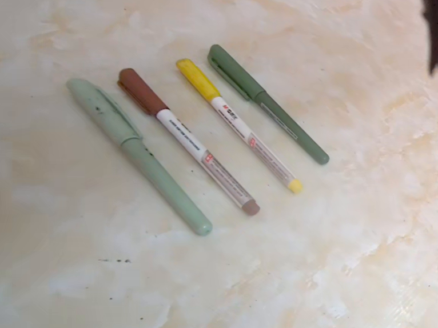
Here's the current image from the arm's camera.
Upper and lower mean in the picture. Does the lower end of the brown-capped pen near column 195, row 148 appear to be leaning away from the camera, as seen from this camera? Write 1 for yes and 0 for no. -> 0
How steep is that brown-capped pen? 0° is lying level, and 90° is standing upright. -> 0 deg.
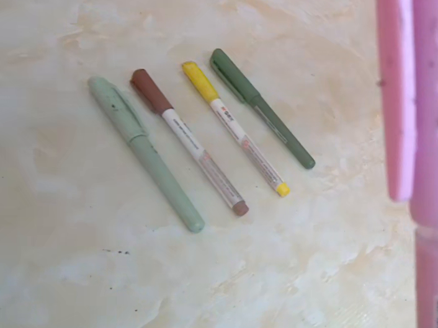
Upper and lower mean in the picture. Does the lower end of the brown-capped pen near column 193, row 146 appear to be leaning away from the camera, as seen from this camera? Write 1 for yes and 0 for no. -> 0
